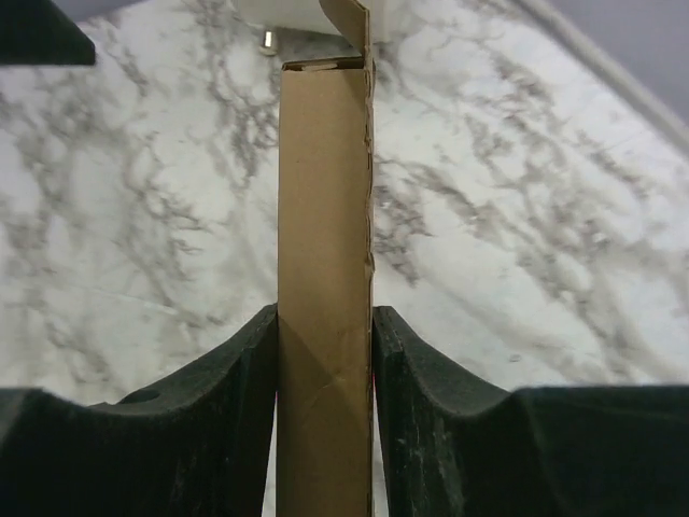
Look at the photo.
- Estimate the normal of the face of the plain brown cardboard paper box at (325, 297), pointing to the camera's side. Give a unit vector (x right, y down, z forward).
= [-0.14, -0.09, -0.99]
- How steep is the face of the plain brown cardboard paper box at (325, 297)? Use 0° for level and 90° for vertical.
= 21 degrees
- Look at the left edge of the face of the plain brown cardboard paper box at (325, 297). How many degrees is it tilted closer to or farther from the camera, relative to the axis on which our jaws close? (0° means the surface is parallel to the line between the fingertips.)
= 9 degrees farther from the camera
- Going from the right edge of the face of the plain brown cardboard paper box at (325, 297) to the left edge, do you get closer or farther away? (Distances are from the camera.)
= farther away
